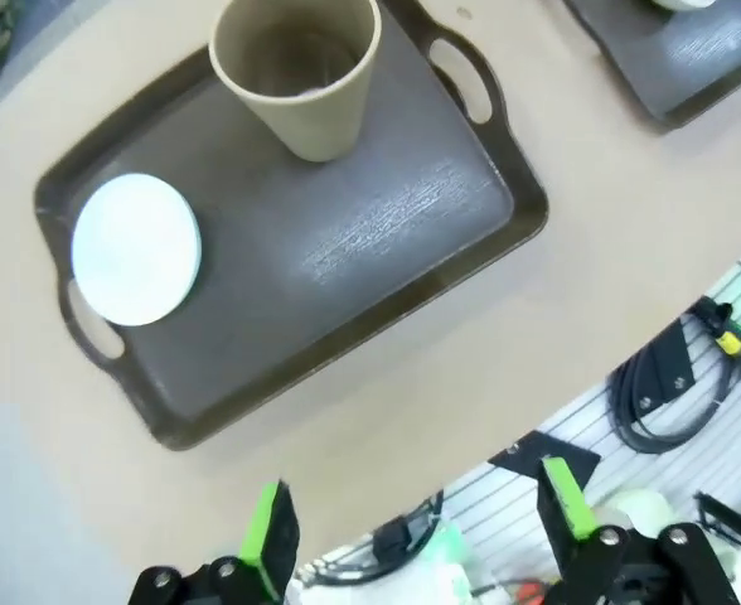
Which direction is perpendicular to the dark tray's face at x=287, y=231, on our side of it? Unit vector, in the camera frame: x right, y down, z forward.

x=0.01, y=0.07, z=-1.00

